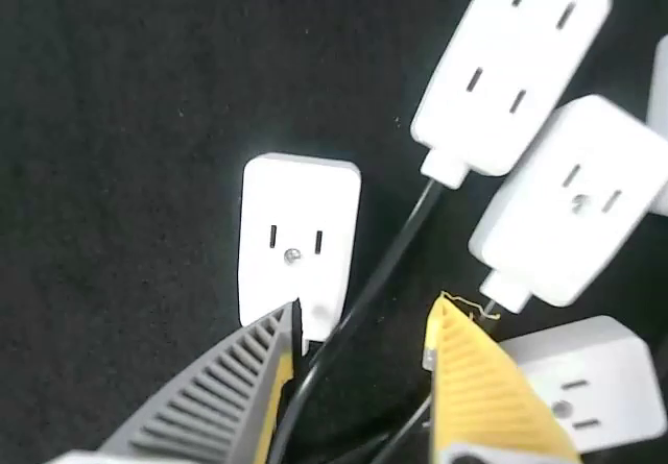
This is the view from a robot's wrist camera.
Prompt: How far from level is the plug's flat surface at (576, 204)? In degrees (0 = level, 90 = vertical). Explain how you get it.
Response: Normal (right, down, forward): [-0.09, 0.10, -0.99]
Up: [-0.06, 0.04, -1.00]
Result: 4 degrees

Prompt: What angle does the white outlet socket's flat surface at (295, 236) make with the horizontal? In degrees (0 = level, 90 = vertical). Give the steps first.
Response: Normal (right, down, forward): [-0.05, 0.15, -0.99]
Up: [-0.06, 0.04, -1.00]
Result: 7 degrees

